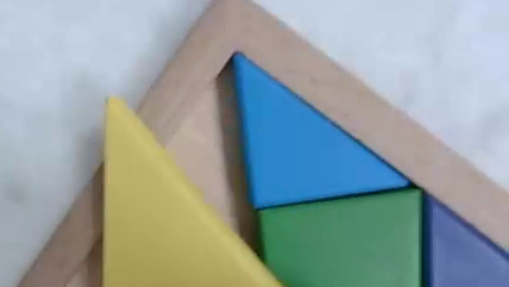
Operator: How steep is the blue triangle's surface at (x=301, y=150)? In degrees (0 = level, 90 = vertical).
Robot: 2 deg
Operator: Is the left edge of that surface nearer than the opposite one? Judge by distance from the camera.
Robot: yep
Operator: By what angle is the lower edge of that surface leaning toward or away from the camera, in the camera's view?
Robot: 5 deg away
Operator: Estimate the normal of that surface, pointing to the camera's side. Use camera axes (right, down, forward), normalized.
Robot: [0.12, 0.07, -0.99]
